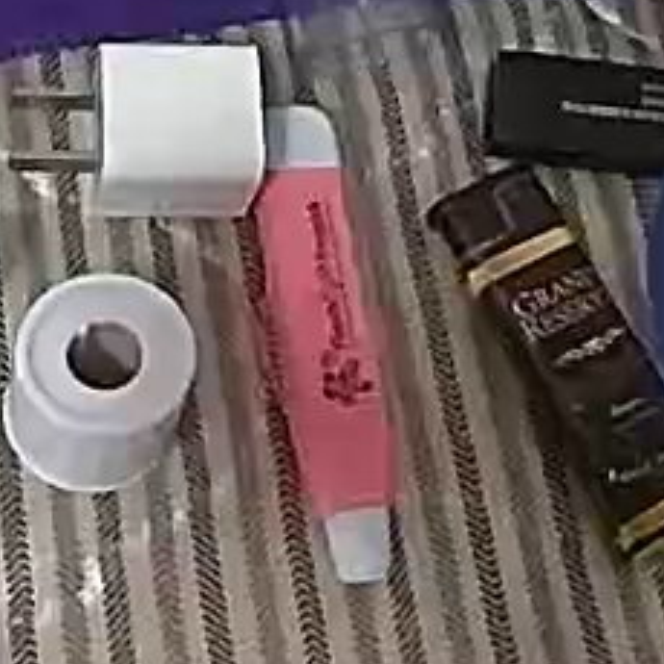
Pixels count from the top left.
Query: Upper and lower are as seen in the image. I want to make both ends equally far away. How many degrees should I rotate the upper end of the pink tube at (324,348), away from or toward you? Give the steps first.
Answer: Ends: upper (281,107); lower (361,588)
Axis, lower to upper (right, down, forward): [-0.17, -0.94, 0.28]
Result: turn it 16° toward me
